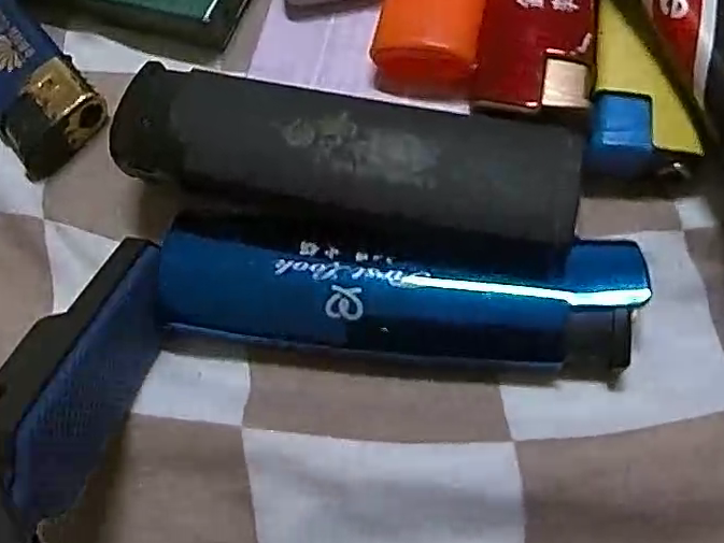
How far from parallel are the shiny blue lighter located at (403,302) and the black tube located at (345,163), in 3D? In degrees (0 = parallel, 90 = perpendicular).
5°

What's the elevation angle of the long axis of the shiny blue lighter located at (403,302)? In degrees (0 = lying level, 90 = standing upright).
1°

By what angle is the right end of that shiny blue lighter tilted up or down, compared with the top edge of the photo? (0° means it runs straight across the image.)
down by 6°

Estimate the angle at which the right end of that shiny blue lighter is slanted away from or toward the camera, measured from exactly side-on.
toward the camera by 7°

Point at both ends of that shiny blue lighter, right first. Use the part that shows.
(651,315) and (156,266)

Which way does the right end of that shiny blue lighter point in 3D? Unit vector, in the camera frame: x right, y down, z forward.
[0.98, 0.10, -0.17]

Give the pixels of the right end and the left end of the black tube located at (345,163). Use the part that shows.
(581,199) and (112,116)

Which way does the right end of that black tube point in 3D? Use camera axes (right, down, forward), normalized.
[0.96, 0.18, -0.19]

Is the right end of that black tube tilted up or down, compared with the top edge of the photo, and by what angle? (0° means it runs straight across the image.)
down by 10°

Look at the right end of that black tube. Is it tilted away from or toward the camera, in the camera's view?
toward the camera

